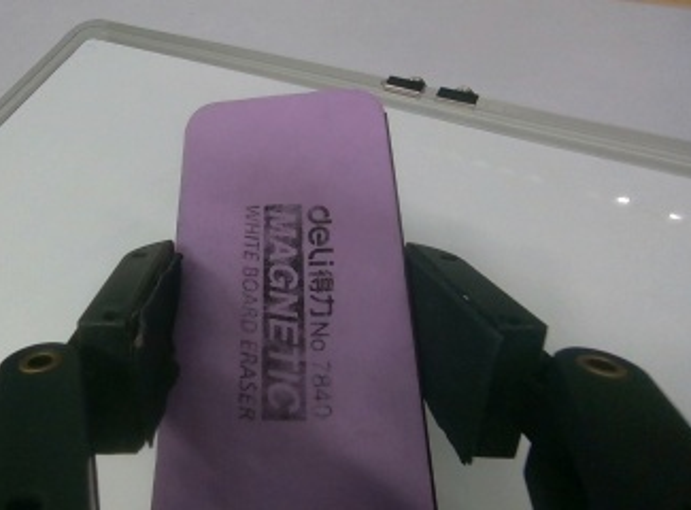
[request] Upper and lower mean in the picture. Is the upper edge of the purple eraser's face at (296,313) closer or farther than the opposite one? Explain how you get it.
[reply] Normal (right, down, forward): (0.05, -0.34, -0.94)
Result: Farther
